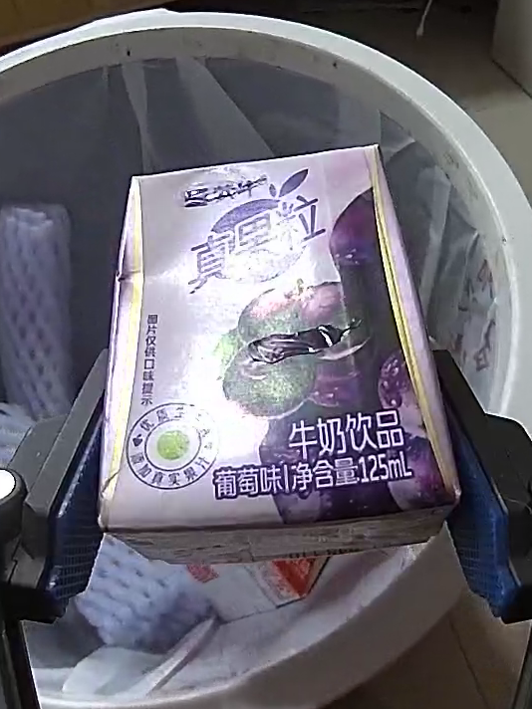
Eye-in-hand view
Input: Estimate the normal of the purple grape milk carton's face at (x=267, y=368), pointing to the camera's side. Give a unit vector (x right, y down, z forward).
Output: x=-0.14, y=-0.47, z=-0.87
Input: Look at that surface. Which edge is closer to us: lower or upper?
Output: lower
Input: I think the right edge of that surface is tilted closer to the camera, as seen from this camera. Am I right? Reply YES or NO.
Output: YES
